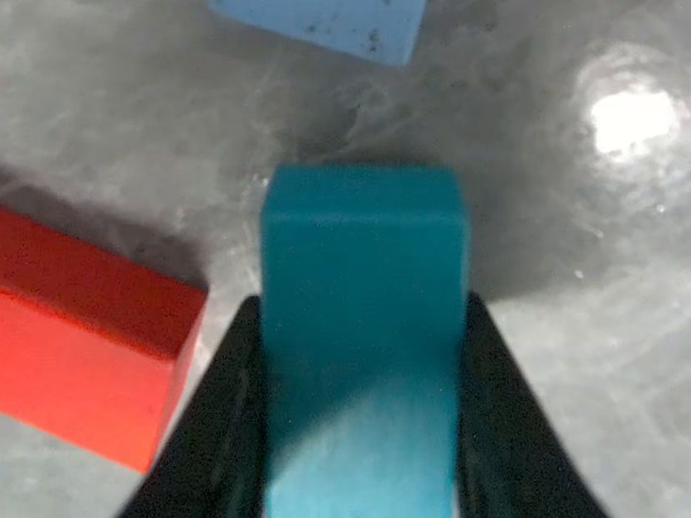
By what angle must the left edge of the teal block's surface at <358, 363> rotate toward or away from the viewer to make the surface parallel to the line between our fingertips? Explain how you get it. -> Normal (right, down, forward): x=0.01, y=0.49, z=-0.87
Line between the fingertips: x=1.00, y=0.00, z=0.02
Result: turn it toward the viewer by 1°
